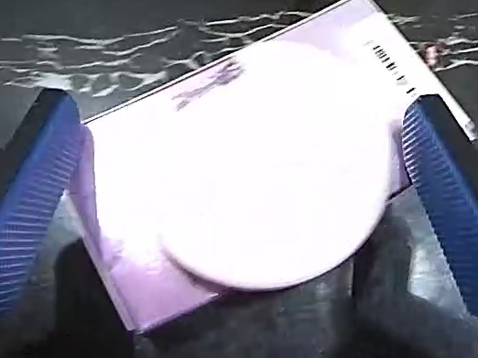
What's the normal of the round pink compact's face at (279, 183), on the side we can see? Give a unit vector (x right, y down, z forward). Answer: x=0.03, y=-0.21, z=-0.98
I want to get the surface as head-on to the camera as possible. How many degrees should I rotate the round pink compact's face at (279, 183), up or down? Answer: Turn it down by 12 degrees
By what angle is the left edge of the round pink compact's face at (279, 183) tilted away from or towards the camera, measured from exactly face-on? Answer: Towards the camera by 5 degrees
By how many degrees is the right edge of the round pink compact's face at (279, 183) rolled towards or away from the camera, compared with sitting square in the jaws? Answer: 0 degrees
